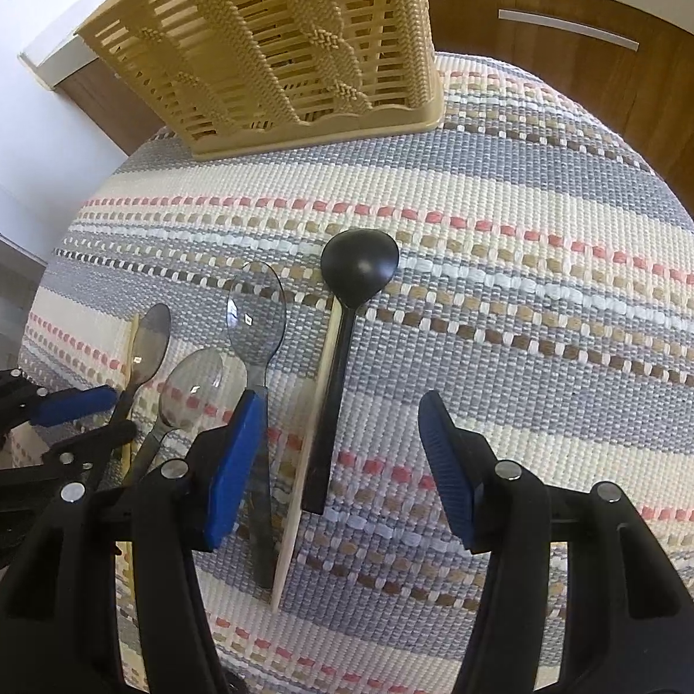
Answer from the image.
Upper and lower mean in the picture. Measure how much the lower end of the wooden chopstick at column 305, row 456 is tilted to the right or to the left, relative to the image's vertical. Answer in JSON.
{"direction": "left", "degrees": 12}

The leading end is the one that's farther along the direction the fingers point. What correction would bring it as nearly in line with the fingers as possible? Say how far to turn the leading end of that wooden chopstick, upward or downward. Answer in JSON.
{"turn": "down", "degrees": 60}

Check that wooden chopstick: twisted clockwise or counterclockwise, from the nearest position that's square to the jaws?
CW

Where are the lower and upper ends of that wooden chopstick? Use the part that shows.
column 273, row 611 and column 339, row 298

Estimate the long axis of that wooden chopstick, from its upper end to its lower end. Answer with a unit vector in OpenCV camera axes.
[-0.20, 0.97, -0.17]

